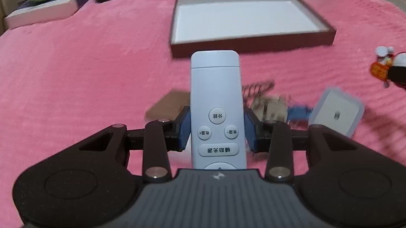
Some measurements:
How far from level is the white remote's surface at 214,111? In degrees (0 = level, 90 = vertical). 23°
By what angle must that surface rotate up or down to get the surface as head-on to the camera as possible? turn it down by 17°
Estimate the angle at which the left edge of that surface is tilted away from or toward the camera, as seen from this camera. away from the camera by 1°
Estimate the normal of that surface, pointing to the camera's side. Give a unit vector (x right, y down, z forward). [-0.07, -0.28, -0.96]
